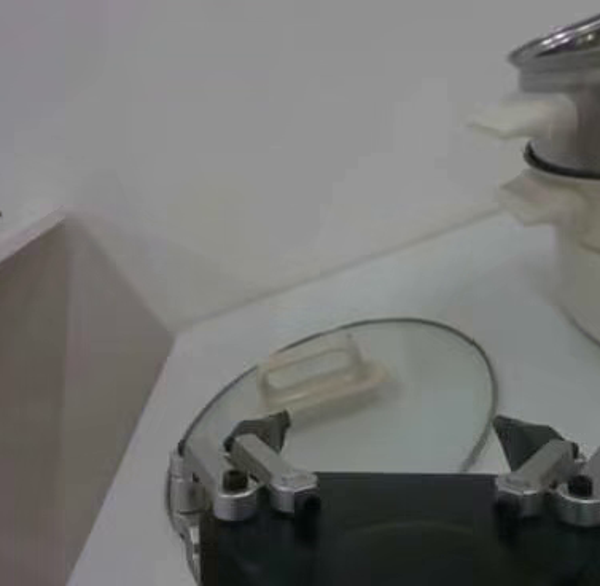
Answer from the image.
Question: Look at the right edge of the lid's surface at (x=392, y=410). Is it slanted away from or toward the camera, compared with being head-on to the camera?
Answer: Toward.

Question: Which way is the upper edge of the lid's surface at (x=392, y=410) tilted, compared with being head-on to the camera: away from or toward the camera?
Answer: Away.

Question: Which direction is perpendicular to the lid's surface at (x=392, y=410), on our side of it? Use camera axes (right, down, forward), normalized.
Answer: x=-0.34, y=-0.85, z=-0.40

